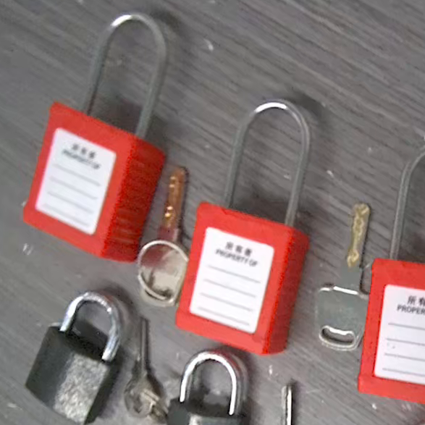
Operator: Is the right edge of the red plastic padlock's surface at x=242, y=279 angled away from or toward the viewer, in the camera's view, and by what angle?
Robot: Toward the viewer by 25°
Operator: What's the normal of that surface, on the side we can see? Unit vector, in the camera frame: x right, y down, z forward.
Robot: [-0.47, -0.17, -0.86]
